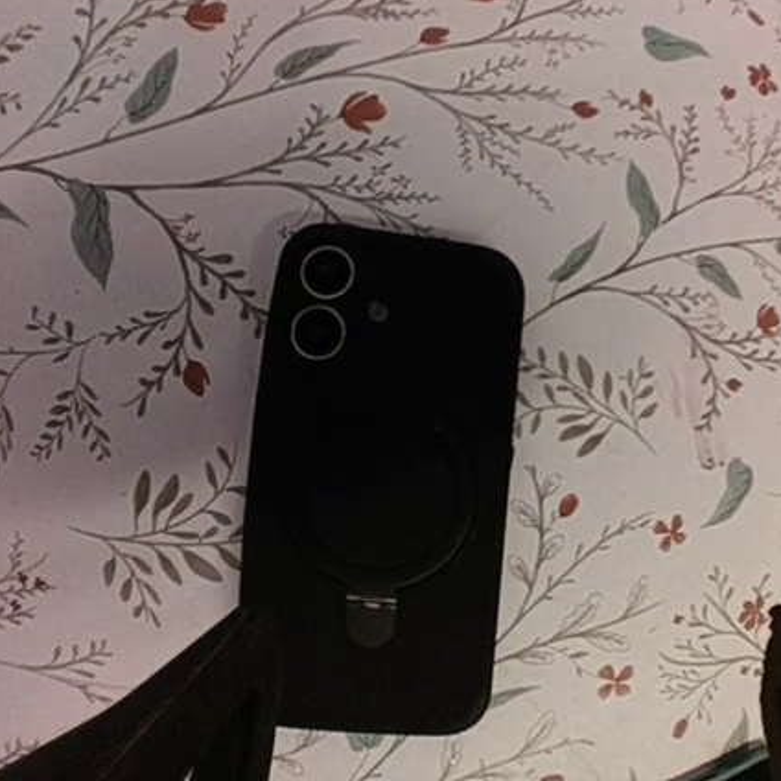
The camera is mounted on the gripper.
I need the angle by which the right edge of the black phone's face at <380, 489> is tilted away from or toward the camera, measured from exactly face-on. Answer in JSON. {"direction": "away", "degrees": 3}
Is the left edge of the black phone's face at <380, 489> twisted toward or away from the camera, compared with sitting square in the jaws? toward
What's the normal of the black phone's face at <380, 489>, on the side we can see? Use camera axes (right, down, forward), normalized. x=0.07, y=-0.07, z=-0.99
